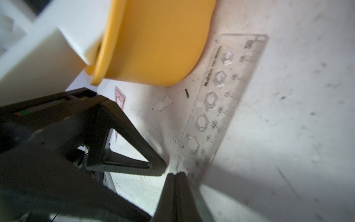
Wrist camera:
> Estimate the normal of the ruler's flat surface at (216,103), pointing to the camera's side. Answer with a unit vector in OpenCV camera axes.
x=-0.75, y=-0.08, z=-0.65
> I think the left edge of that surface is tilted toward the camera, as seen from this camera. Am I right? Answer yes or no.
No.
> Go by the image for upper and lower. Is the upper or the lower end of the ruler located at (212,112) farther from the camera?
Lower.
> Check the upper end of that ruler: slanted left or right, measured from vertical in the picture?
Right.
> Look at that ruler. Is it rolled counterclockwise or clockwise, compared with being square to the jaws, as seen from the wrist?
Clockwise.
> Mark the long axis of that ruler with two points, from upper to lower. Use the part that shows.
(249,30) and (179,185)
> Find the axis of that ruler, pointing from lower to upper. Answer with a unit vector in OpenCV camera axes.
x=0.35, y=-0.89, z=-0.30
